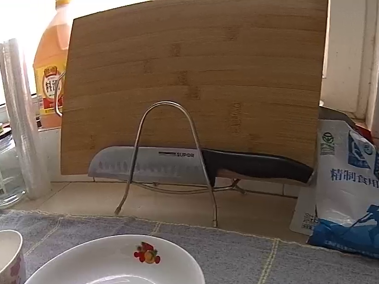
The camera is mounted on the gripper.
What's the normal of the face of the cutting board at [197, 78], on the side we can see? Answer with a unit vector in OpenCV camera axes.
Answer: x=-0.34, y=-0.04, z=-0.94
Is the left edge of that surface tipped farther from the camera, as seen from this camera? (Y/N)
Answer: Y
